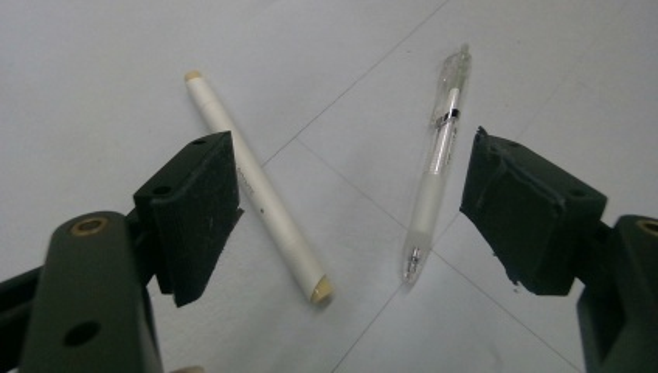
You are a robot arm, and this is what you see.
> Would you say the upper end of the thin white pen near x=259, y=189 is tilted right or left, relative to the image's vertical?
left
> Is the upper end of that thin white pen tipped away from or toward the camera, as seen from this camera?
away
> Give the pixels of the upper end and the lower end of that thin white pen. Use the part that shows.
x=191, y=71 and x=324, y=299
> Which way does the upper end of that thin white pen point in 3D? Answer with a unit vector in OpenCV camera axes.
[-0.53, -0.78, 0.34]
